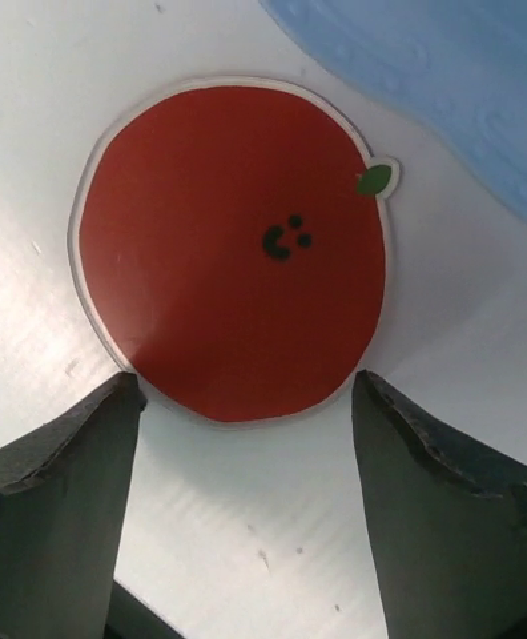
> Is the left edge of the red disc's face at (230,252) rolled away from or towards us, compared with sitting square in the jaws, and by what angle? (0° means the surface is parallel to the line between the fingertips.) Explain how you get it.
Normal (right, down, forward): [0.00, 0.18, -0.98]
Line between the fingertips: [1.00, 0.00, 0.03]
Result: away by 1°
